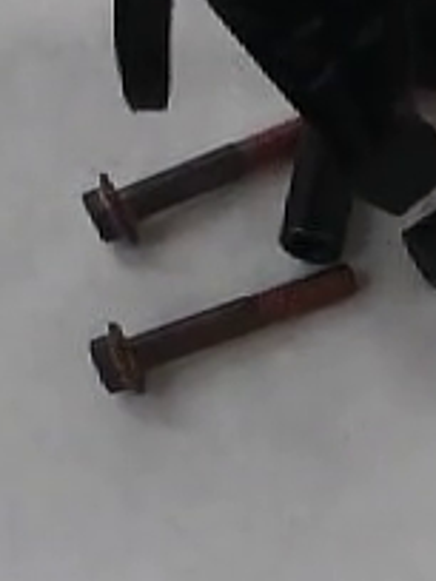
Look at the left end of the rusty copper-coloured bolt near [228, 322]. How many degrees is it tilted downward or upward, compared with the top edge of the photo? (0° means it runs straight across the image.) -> 20 degrees downward.
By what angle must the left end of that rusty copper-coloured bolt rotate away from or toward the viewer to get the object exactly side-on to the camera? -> Turn it 4 degrees toward the viewer.
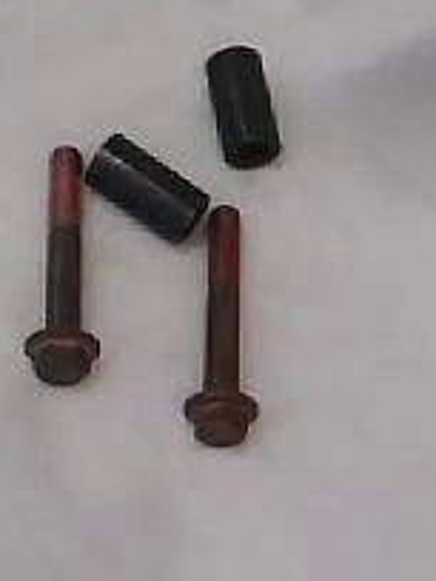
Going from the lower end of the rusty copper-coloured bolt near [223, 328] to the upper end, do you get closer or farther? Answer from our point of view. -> Farther.
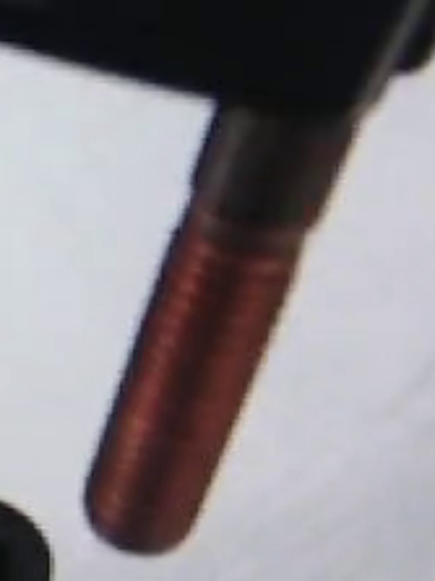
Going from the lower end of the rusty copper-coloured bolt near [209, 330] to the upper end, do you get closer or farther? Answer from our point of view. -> Closer.
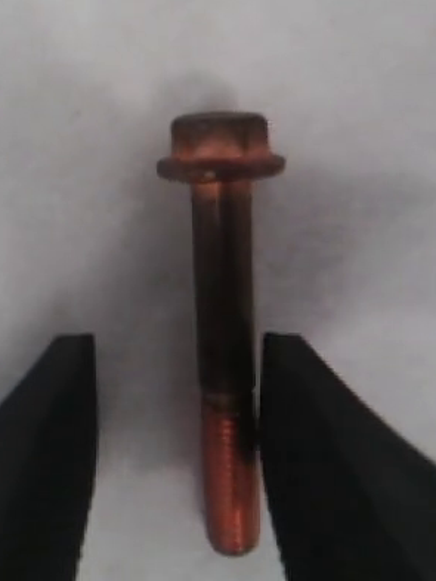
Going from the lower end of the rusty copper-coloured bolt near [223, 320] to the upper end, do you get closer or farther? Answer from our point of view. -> Closer.
